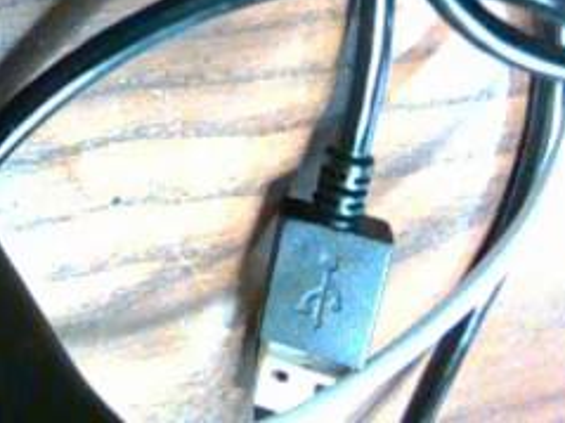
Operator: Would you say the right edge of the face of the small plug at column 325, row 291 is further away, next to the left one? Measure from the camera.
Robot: yep
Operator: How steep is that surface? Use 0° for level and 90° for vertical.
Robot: 25 degrees
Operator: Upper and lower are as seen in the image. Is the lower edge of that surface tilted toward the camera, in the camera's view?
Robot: nope
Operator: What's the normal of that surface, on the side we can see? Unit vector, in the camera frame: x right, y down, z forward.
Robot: x=0.25, y=0.55, z=-0.80
